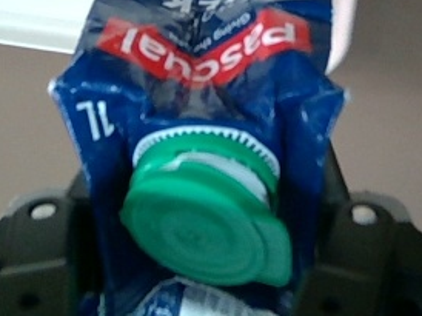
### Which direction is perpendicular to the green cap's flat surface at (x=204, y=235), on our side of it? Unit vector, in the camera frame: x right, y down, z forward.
[-0.24, 0.71, -0.66]

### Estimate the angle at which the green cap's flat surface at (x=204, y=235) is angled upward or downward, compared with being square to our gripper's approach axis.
20 deg down.

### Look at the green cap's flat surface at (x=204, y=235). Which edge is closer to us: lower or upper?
Upper.

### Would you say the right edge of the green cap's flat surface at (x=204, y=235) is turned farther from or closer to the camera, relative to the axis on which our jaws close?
Closer.

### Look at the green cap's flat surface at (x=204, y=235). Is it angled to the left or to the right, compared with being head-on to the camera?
Left.

